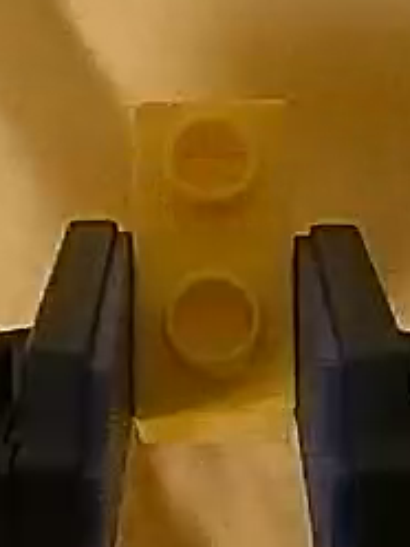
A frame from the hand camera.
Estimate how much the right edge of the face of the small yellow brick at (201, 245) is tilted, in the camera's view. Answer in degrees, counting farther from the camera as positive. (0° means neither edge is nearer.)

-2

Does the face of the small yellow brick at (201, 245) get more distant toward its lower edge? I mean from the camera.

No.

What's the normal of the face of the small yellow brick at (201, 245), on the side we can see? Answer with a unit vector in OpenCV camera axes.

x=-0.03, y=-0.39, z=-0.92

